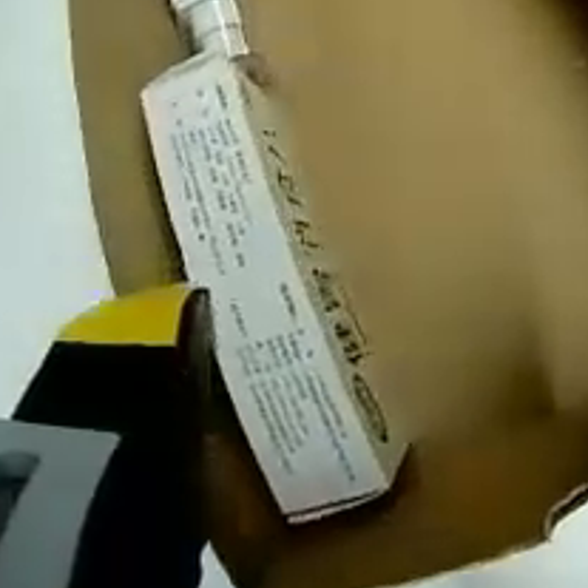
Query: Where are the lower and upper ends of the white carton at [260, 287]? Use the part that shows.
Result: [355, 505] and [189, 58]
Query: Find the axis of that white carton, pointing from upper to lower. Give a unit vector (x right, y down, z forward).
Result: x=0.34, y=0.94, z=-0.09
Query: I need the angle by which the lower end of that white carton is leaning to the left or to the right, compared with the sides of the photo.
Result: 20° right
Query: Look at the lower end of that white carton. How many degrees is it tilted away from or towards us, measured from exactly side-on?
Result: 8° towards
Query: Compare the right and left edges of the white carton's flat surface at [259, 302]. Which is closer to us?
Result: right
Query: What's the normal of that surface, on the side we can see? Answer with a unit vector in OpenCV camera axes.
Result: x=-0.27, y=-0.01, z=-0.96
